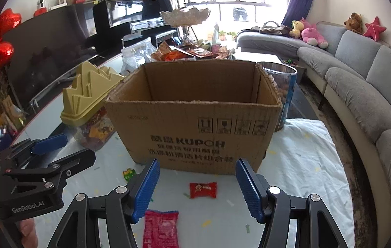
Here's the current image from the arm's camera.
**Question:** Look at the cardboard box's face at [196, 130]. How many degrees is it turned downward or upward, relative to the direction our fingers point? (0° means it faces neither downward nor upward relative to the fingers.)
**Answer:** 27 degrees down

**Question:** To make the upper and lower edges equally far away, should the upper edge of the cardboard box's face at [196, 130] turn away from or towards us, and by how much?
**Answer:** turn it 46 degrees away from us

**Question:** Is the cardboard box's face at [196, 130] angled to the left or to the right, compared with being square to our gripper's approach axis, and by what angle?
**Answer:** 10 degrees left

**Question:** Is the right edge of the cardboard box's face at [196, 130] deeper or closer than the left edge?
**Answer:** closer

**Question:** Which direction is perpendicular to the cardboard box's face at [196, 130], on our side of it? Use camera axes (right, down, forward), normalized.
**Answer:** x=-0.17, y=0.68, z=-0.72

